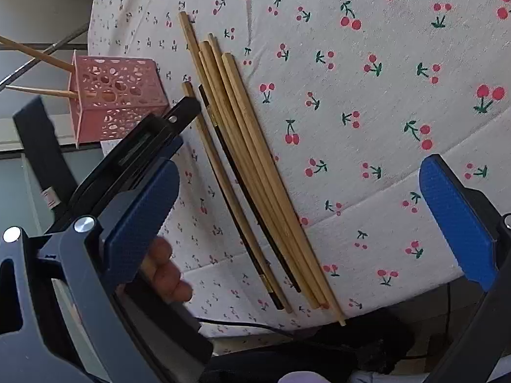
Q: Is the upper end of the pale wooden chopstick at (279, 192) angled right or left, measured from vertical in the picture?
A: left
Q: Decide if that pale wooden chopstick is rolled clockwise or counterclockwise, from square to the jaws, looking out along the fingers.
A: counterclockwise
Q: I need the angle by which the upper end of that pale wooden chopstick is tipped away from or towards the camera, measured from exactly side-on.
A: 5° towards
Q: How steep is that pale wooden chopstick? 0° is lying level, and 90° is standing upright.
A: 0°
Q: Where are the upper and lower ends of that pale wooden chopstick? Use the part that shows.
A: (225, 53) and (343, 324)
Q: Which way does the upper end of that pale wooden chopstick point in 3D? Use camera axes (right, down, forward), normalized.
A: (-0.37, -0.93, -0.04)
